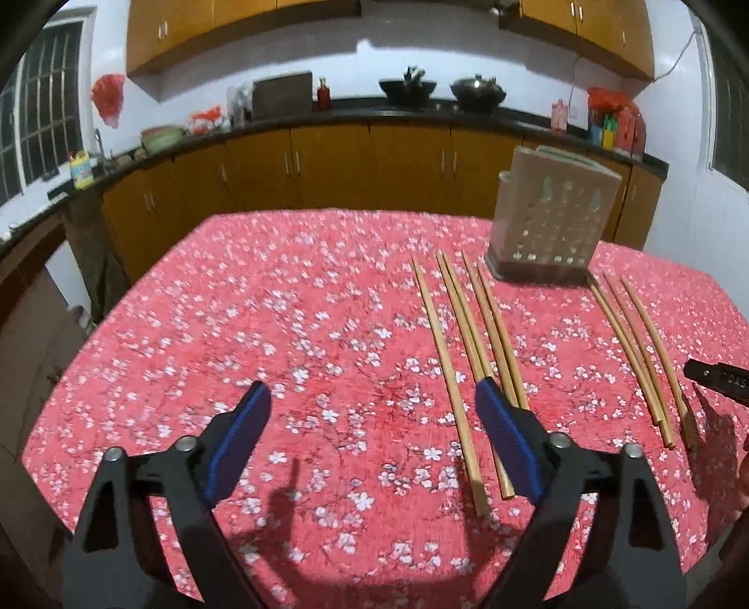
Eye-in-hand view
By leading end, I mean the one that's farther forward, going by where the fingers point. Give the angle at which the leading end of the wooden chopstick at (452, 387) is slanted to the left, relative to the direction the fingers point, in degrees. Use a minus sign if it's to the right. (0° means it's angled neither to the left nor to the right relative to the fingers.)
3
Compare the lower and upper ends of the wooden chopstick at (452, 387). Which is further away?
upper
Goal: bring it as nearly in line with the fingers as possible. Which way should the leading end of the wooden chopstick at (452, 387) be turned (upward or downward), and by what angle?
turn it down by 23 deg
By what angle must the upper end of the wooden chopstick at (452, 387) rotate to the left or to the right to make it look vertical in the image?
turn it right by 15 deg
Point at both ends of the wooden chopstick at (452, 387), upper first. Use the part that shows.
(413, 257) and (482, 516)
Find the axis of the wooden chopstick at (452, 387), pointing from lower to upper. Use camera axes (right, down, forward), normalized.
[-0.05, -0.63, 0.78]
